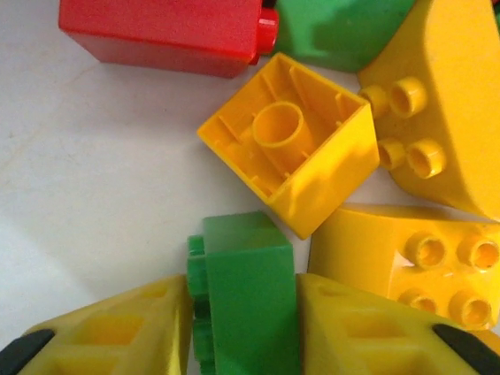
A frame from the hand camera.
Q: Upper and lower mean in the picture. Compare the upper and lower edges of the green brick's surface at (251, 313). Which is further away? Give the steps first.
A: Normal (right, down, forward): x=0.10, y=0.16, z=-0.98
Result: lower
